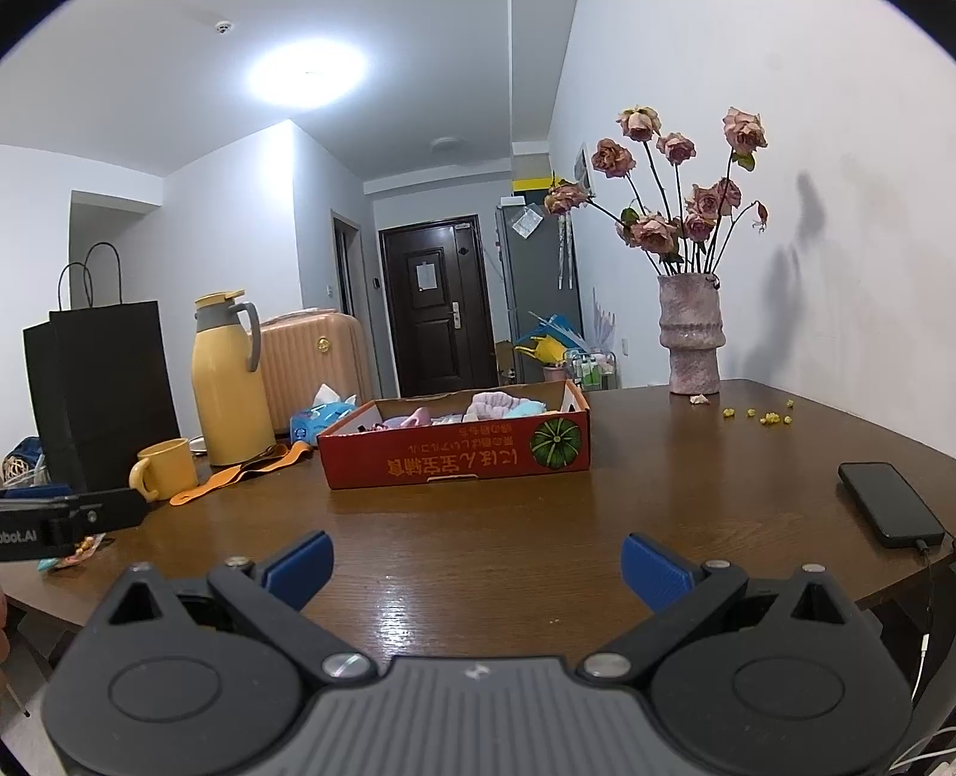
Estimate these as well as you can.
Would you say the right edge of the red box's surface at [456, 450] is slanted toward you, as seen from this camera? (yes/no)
yes
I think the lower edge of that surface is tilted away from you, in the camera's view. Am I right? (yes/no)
yes
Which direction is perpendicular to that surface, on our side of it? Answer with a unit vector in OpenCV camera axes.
(-0.09, 0.23, -0.97)
